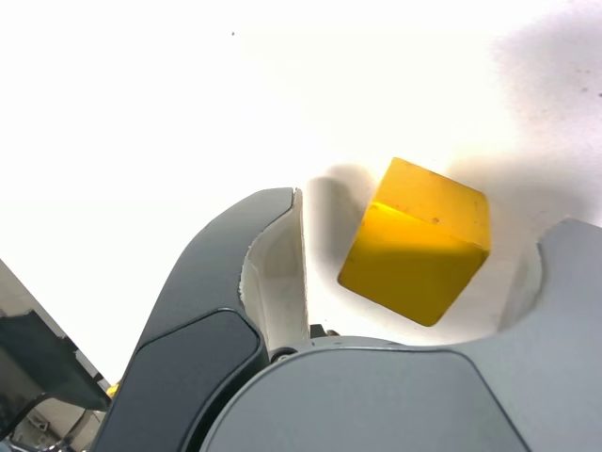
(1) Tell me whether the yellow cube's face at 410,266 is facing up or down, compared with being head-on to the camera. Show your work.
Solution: Normal (right, down, forward): (-0.38, 0.49, -0.78)
Result: Down.
